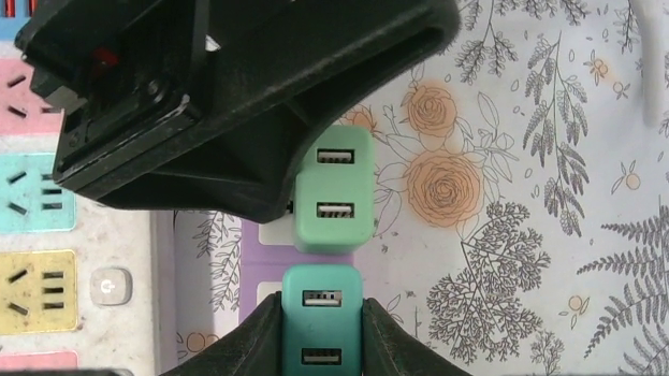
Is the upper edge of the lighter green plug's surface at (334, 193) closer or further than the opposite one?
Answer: further
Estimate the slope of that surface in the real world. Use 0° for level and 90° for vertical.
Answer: 2 deg
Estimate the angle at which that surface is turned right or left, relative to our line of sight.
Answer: right by 2 deg
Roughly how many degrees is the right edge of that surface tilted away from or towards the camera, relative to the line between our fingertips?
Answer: away from the camera by 1 deg
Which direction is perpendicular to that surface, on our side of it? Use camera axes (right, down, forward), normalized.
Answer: x=0.04, y=-0.24, z=-0.97
